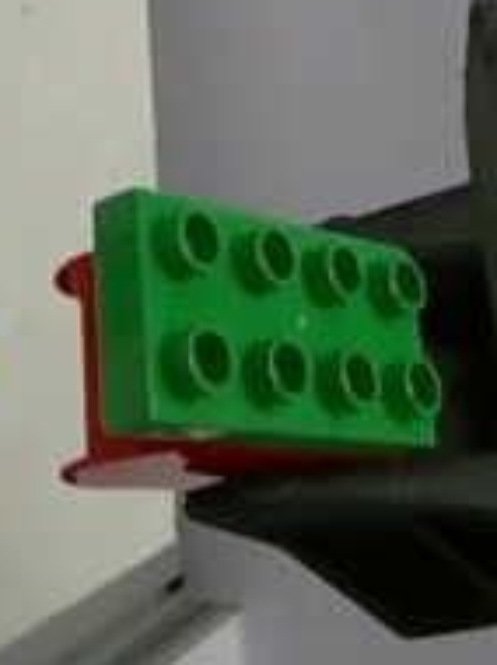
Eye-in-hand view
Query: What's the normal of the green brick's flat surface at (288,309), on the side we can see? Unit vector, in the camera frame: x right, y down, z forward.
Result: (0.71, -0.14, -0.70)
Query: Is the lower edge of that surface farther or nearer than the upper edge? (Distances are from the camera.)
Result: nearer
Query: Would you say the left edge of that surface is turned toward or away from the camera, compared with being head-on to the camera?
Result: toward
